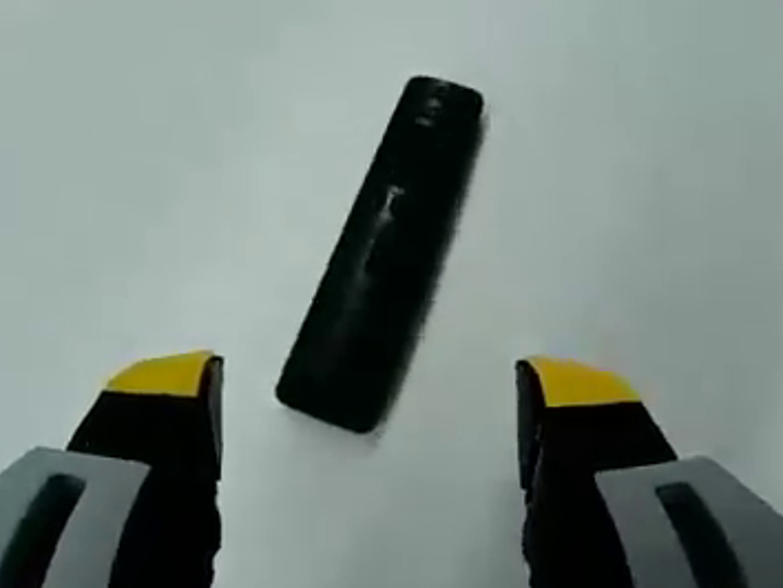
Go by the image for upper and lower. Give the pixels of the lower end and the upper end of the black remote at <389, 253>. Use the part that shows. <323, 420> and <450, 82>
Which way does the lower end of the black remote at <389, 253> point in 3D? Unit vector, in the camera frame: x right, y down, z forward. [-0.33, 0.92, -0.20]
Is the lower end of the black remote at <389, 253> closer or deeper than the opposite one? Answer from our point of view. closer
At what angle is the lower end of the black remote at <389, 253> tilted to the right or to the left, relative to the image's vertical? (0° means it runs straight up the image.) to the left by 21 degrees
